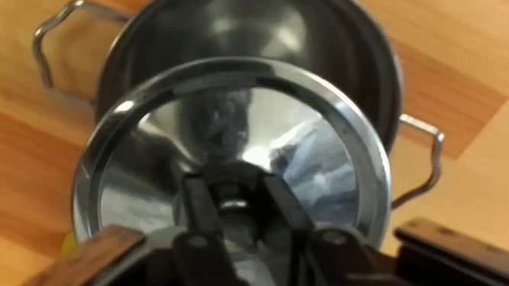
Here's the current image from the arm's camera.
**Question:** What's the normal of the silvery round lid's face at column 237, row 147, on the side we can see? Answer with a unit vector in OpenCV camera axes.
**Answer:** [0.10, 0.29, -0.95]

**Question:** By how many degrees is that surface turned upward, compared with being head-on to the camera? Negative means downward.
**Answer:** -17

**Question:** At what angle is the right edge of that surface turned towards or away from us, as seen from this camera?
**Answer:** Away by 5°.

